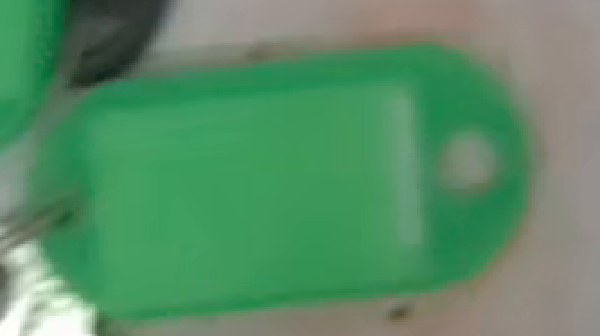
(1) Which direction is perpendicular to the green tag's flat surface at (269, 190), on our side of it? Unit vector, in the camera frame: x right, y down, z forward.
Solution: x=-0.09, y=-0.01, z=-1.00
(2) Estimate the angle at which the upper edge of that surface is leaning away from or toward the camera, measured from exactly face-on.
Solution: 0°
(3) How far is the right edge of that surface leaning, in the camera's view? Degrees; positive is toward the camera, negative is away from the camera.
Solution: 6
